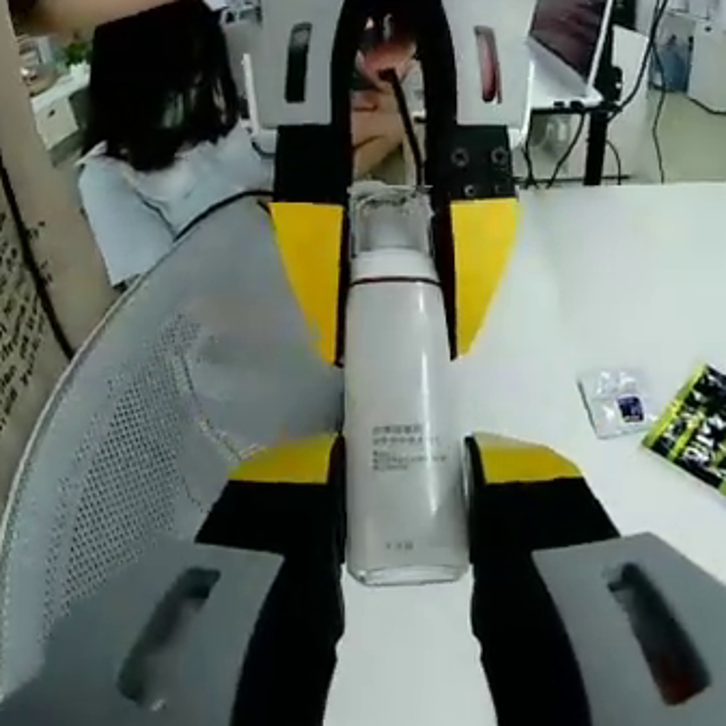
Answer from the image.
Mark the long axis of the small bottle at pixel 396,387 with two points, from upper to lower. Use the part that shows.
388,187 and 406,584

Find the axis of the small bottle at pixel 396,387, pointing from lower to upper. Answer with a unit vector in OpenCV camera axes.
x=0.00, y=-0.92, z=0.38

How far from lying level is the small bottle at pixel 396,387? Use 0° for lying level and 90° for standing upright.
18°.

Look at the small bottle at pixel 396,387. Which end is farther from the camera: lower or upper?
Upper.

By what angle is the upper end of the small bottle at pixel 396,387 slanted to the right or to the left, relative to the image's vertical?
3° left.

